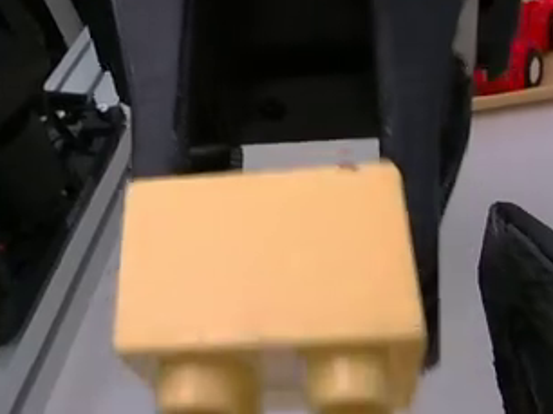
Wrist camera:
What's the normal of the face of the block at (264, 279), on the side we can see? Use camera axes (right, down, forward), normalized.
[-0.11, -0.35, -0.93]
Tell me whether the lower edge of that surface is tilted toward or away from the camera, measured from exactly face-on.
toward the camera
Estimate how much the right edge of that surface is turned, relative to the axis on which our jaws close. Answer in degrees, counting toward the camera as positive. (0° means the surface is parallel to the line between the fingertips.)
8
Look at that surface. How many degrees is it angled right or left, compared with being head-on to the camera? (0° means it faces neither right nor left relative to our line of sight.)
left by 8°
